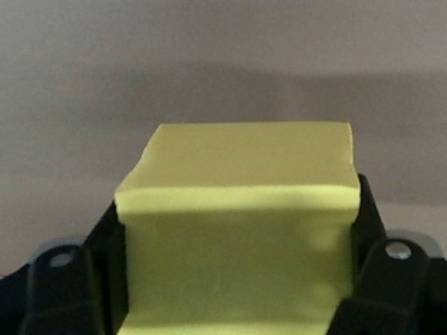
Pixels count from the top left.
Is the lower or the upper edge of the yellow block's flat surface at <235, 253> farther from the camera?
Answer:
lower
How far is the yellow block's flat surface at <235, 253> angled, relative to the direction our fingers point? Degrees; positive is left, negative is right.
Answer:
1
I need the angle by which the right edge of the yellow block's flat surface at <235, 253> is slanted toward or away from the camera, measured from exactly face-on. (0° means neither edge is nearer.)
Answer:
toward by 5 degrees
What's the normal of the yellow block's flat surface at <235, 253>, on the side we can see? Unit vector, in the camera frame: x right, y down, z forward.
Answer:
[-0.11, 0.34, -0.93]
